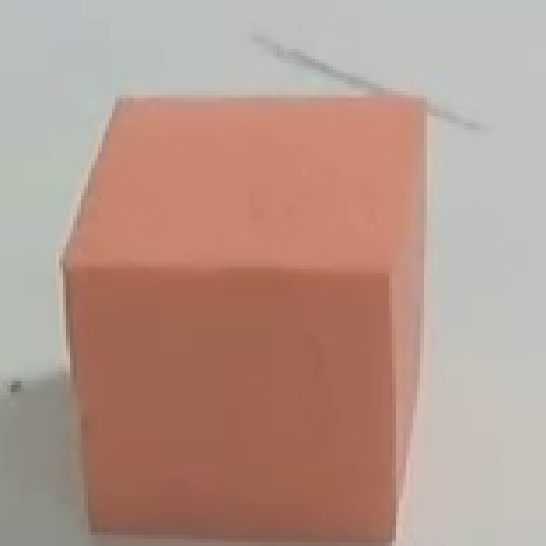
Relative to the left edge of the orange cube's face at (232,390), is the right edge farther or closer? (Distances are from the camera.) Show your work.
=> Normal (right, down, forward): [-0.13, 0.59, -0.80]
Result: closer
